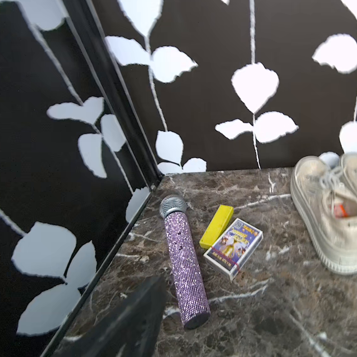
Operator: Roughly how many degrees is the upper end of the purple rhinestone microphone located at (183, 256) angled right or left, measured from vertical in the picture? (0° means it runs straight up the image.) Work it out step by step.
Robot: Ends: upper (170, 195); lower (197, 327)
Result: 12 deg left
